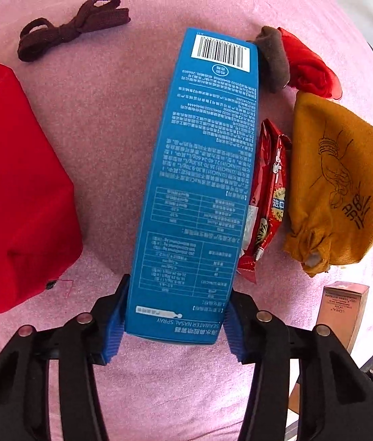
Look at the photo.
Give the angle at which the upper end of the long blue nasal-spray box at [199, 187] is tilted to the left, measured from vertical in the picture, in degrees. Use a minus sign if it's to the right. -9
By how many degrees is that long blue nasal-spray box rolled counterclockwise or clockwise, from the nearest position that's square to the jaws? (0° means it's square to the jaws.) 10 deg CW.
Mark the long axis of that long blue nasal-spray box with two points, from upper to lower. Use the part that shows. [221, 31] and [169, 344]
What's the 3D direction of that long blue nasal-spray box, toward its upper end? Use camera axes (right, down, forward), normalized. [0.18, -0.98, 0.00]
